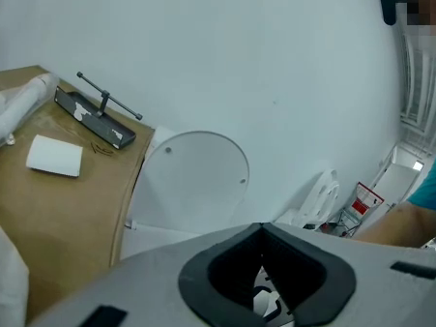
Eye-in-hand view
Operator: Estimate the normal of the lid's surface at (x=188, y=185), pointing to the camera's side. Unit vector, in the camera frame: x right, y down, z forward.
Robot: (0.27, 0.44, -0.85)
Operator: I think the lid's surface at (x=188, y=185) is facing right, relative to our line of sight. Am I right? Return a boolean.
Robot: true
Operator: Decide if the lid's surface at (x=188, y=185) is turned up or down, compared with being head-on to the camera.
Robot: down
